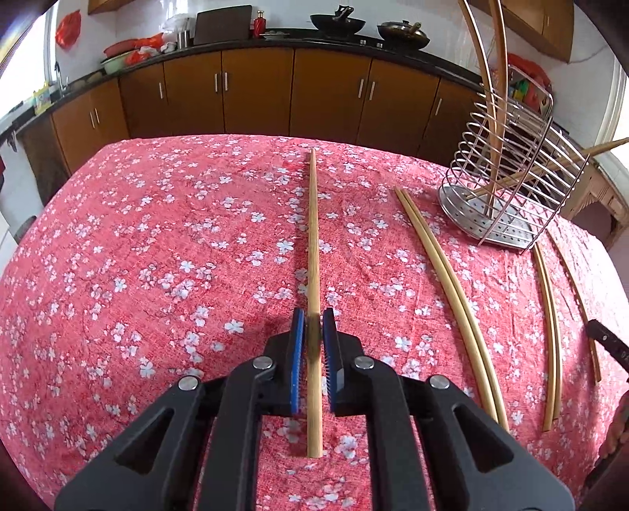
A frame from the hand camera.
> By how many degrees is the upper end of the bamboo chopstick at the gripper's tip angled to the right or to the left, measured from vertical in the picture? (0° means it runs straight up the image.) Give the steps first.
Ends: upper [312, 148]; lower [315, 457]
Result: 0 degrees
